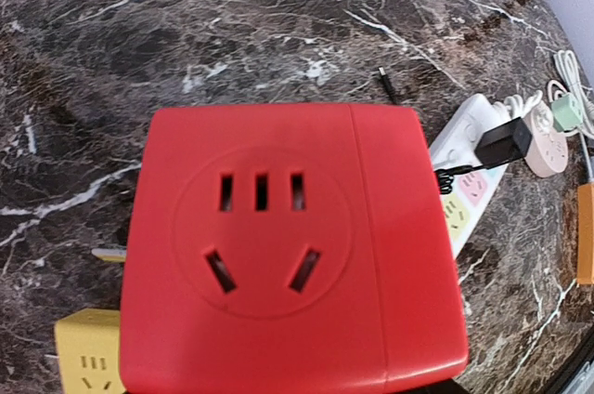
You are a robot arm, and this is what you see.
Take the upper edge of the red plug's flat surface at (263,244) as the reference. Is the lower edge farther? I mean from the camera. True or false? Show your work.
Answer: Normal (right, down, forward): [0.10, -0.37, -0.92]
Result: False
